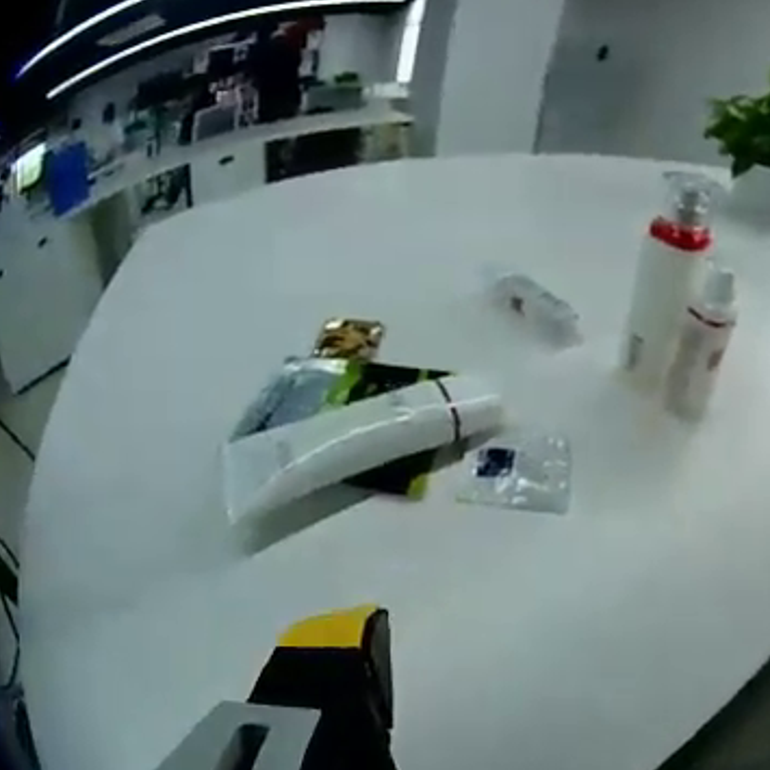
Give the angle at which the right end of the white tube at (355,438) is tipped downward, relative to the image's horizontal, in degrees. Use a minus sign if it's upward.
-20
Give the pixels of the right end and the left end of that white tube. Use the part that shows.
(497,391) and (219,490)
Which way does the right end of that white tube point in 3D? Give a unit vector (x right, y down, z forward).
[0.95, -0.28, 0.12]
